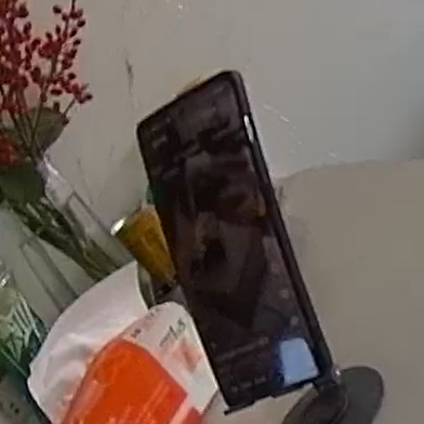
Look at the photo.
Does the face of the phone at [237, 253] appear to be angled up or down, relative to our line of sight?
down

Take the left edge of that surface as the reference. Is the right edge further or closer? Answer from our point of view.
closer

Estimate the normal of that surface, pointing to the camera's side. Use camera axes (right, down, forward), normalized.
(-0.58, 0.14, -0.80)

